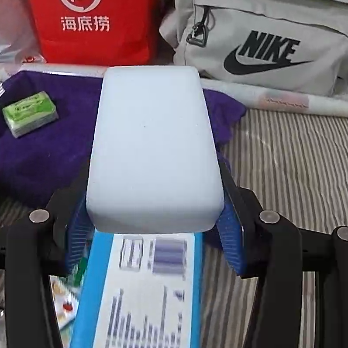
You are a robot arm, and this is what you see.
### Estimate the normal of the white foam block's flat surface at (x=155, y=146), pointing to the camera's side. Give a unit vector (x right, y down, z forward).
[0.07, -0.48, -0.88]

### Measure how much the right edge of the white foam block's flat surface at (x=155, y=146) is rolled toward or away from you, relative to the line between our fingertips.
Away from me by 1 degree.

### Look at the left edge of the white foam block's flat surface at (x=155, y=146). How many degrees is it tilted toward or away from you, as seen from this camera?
Toward me by 1 degree.

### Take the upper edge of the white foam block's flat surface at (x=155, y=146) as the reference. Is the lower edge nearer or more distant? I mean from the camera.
Nearer.

